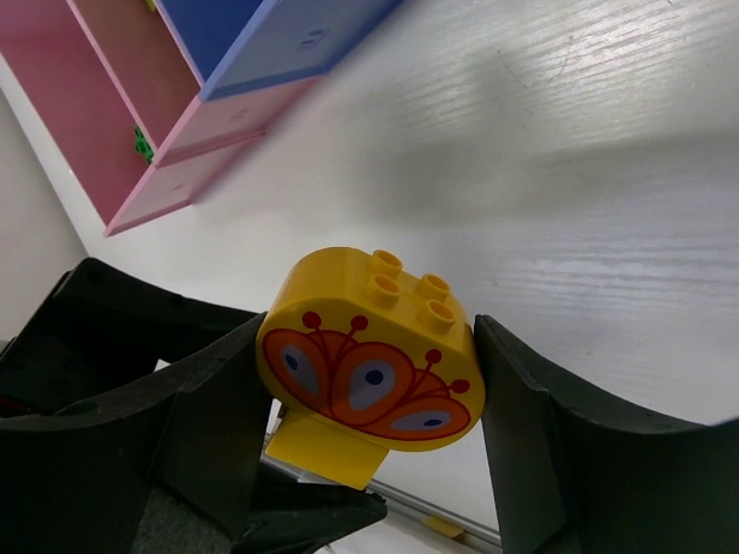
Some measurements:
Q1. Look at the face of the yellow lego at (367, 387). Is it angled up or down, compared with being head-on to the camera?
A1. Down.

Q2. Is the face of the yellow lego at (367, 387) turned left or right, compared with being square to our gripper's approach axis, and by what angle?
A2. Left by 3 degrees.

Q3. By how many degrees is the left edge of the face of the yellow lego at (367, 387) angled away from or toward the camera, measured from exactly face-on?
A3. Away from the camera by 8 degrees.

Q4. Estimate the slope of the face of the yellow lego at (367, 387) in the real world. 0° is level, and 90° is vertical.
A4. 35 degrees.

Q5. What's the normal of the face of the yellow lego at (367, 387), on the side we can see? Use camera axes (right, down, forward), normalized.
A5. (-0.11, 0.46, -0.88)

